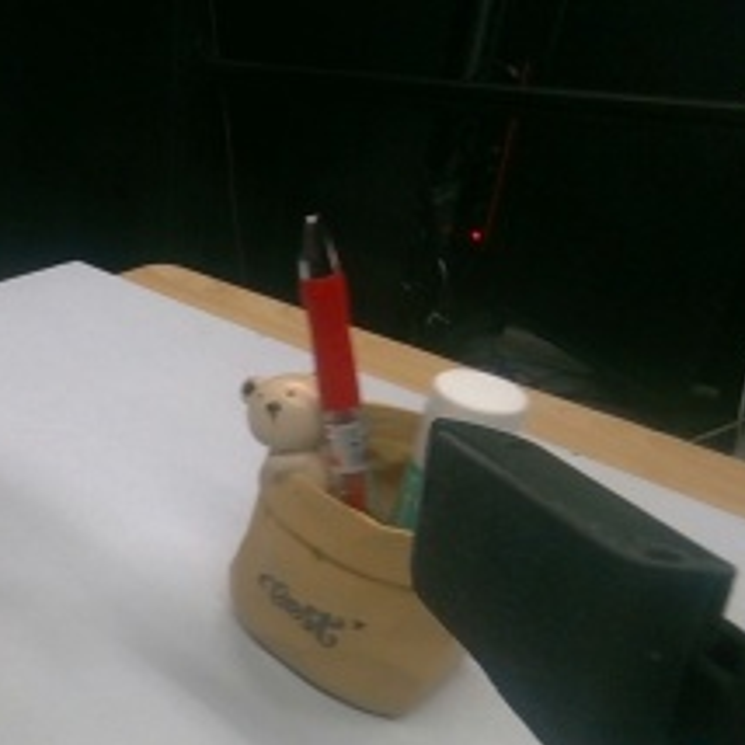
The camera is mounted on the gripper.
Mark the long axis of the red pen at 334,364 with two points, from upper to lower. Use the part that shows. 312,216 and 355,511
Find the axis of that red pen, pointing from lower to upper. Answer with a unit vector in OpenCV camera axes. [-0.12, -0.93, -0.35]
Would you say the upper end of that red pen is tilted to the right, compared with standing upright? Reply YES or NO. NO
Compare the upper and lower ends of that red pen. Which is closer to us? the upper end
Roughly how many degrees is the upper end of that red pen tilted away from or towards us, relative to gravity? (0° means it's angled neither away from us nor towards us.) away from us by 4°
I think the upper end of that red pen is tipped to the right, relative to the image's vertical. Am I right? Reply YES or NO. NO
